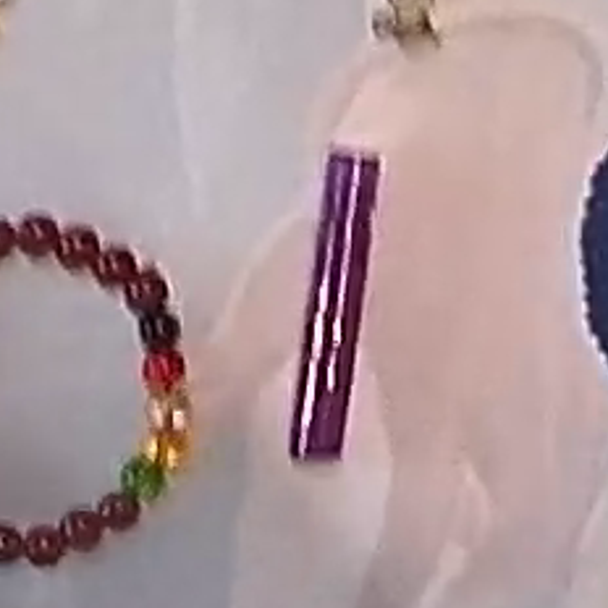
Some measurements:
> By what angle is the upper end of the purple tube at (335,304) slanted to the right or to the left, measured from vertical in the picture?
Right by 8°
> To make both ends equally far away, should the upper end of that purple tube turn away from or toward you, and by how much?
Turn it away from me by 1°
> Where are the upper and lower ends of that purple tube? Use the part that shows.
(355,143) and (312,463)
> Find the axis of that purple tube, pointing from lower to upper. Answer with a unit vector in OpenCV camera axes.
(0.12, -0.99, -0.01)
